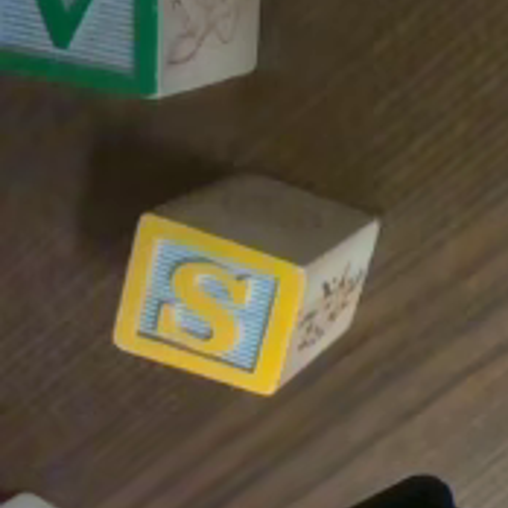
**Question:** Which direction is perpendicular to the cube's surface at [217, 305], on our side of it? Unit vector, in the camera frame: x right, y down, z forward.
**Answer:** [-0.50, 0.34, -0.80]

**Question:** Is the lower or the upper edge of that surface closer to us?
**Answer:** the upper edge

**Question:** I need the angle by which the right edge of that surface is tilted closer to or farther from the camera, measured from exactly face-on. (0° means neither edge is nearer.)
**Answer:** closer to the camera by 34°

